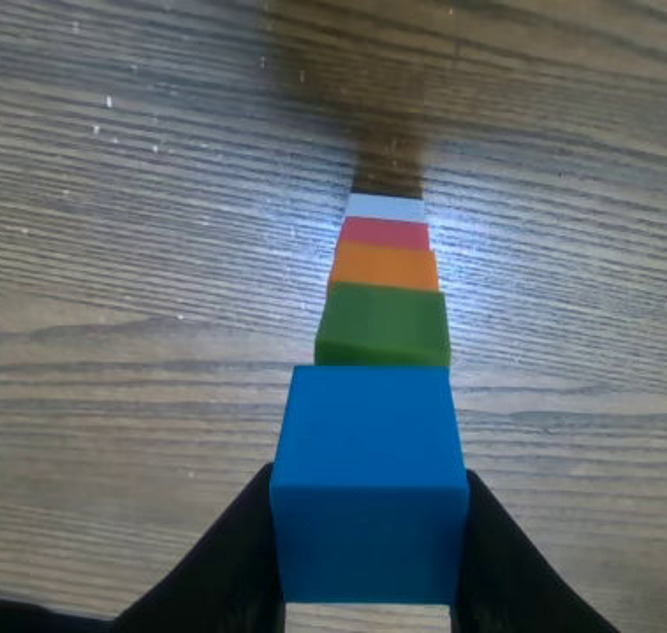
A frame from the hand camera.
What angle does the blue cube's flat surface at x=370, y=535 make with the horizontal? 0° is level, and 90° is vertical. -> 3 degrees.
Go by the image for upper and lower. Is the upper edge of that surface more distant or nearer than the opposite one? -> Nearer.
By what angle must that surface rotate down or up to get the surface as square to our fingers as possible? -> Turn it 10 degrees down.
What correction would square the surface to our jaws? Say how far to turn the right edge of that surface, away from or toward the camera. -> Turn it 2 degrees toward the camera.
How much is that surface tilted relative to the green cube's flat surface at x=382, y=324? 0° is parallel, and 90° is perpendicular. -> 81 degrees.
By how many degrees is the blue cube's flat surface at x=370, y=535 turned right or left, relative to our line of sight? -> 3 degrees left.
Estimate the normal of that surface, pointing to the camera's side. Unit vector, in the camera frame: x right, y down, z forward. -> x=-0.09, y=0.41, z=-0.91
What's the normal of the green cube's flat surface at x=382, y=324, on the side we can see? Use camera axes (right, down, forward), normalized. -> x=0.03, y=-0.84, z=-0.55
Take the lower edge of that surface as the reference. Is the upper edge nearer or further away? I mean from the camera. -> Further away.
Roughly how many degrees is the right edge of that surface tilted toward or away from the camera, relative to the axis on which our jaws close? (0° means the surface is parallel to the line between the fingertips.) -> 6 degrees away from the camera.
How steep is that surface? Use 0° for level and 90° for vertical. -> 84 degrees.
